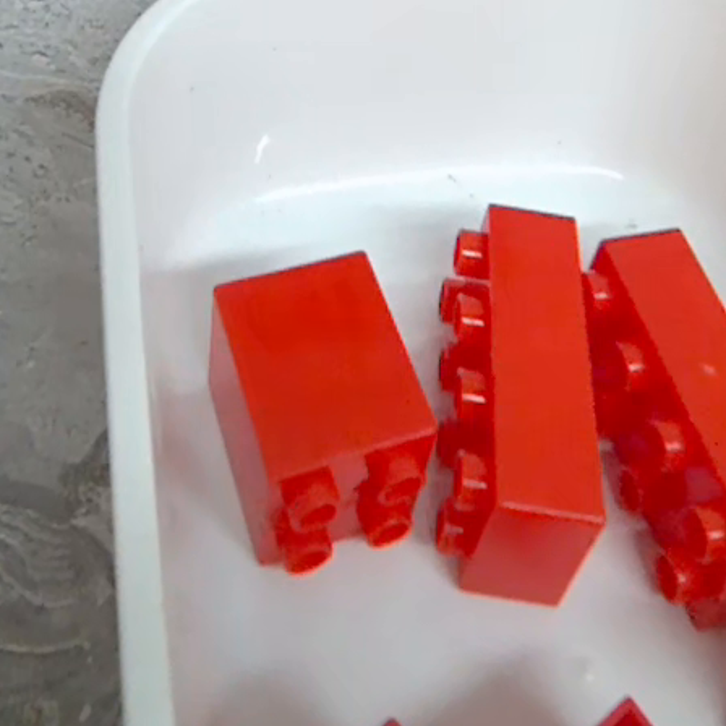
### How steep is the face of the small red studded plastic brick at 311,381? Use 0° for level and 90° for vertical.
2°.

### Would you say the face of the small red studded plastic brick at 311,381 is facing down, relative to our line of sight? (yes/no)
No.

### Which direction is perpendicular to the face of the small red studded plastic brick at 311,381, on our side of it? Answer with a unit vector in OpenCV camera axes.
[0.13, -0.51, -0.85]

